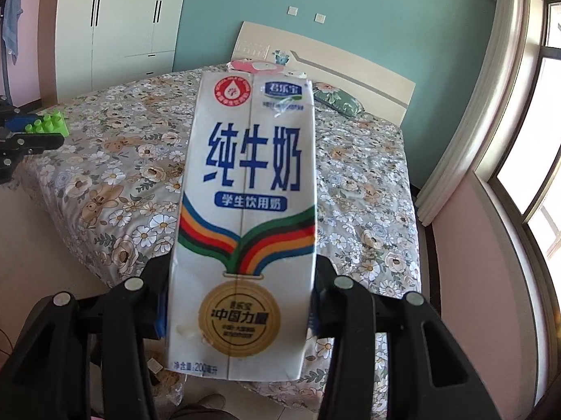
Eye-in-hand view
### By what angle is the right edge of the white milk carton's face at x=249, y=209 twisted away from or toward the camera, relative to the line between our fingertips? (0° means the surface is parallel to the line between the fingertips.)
3 deg toward the camera

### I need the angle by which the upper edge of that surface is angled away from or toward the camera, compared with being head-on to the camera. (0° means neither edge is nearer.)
6 deg away from the camera

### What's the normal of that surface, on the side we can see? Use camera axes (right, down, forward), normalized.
(0.11, -0.10, -0.99)

